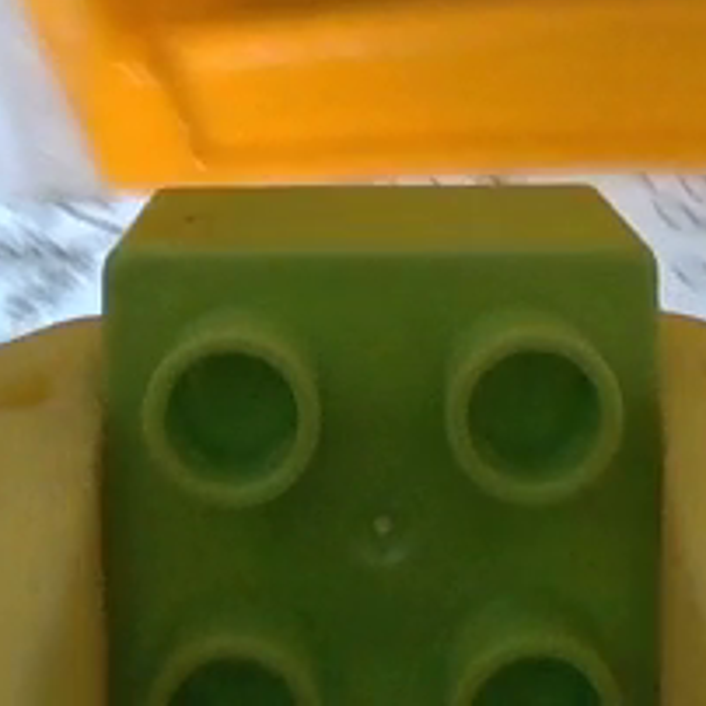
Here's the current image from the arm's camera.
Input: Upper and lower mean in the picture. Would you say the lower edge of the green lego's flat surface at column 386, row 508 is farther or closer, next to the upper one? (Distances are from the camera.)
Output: Farther.
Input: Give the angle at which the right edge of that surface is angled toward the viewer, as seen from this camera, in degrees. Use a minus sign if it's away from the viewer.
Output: 1
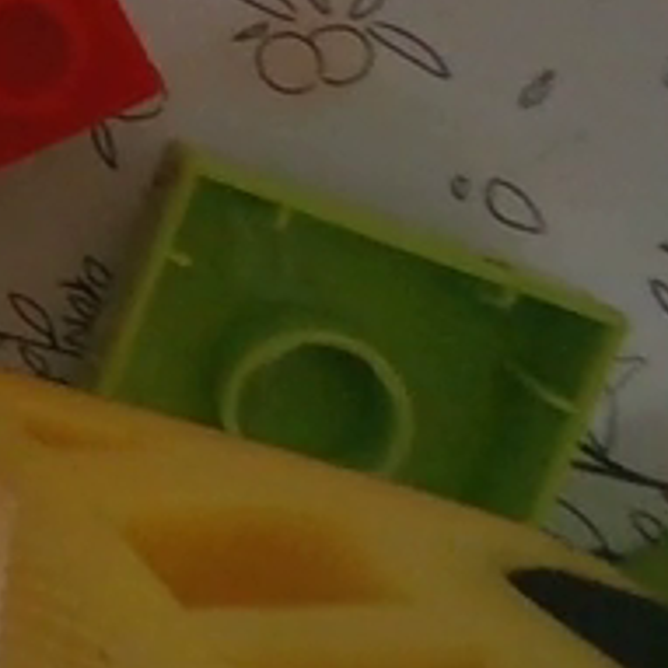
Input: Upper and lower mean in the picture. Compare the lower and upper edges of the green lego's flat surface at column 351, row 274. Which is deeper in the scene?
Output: The lower edge.
